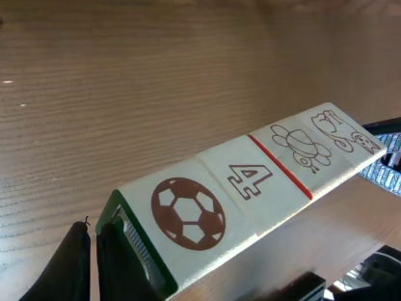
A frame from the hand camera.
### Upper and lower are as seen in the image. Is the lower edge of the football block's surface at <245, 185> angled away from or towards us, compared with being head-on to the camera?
Towards us.

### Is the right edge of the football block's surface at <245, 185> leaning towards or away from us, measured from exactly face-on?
Away from us.

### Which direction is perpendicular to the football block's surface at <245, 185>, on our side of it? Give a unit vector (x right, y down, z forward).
x=0.46, y=-0.61, z=-0.65

